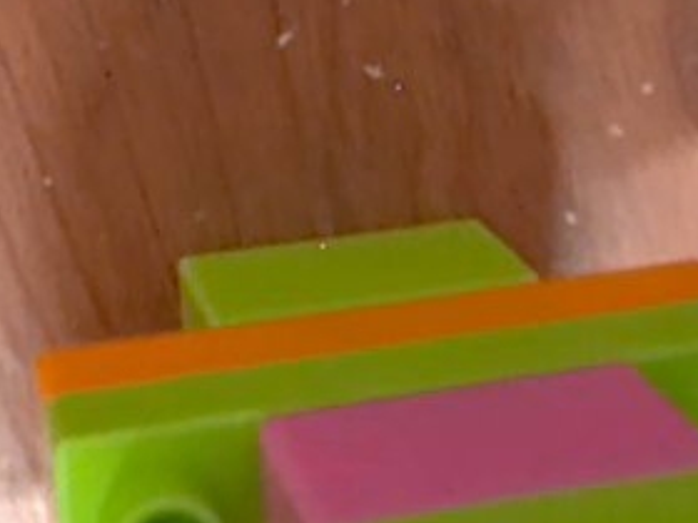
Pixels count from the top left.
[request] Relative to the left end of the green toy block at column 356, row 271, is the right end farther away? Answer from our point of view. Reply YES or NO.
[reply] YES
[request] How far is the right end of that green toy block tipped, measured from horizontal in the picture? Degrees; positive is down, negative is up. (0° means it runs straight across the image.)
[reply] -8
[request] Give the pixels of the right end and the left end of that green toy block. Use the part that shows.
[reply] column 533, row 245 and column 181, row 297
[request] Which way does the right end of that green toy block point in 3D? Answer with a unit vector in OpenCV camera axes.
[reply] (0.94, -0.13, 0.31)
